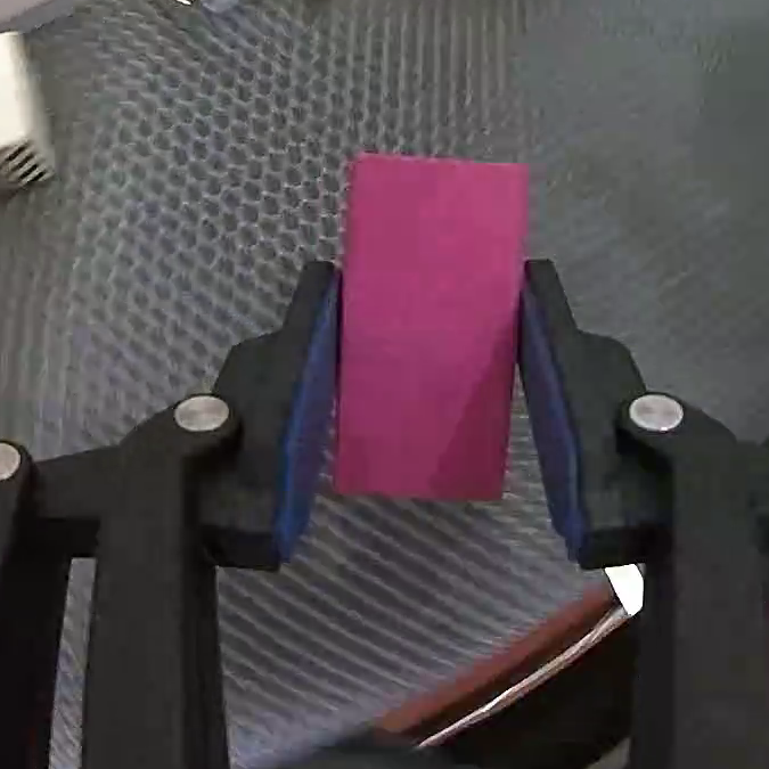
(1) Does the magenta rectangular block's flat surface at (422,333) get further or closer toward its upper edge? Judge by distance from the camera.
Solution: Closer
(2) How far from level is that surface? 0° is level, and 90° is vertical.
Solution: 19 degrees
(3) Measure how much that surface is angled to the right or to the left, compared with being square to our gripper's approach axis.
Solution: Right by 2 degrees
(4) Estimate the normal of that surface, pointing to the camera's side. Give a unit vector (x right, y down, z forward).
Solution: [-0.02, 0.22, -0.98]
